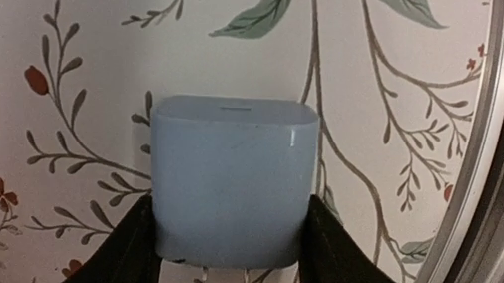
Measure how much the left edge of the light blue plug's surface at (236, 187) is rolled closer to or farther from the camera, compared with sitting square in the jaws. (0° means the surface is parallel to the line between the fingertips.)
2° farther

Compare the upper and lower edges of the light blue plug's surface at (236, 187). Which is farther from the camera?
lower

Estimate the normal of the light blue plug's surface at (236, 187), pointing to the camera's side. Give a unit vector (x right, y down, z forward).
(0.04, 0.30, -0.95)

